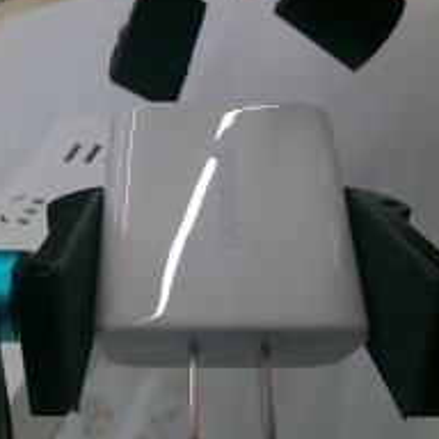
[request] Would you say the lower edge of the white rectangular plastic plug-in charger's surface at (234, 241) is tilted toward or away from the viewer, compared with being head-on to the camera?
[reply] toward
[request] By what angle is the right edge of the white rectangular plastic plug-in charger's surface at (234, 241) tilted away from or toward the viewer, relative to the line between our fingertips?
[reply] away by 2 deg
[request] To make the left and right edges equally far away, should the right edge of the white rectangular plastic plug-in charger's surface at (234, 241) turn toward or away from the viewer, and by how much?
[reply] turn it toward the viewer by 8 deg
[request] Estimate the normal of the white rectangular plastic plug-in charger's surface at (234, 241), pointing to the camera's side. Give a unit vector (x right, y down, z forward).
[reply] (0.10, -0.47, -0.87)
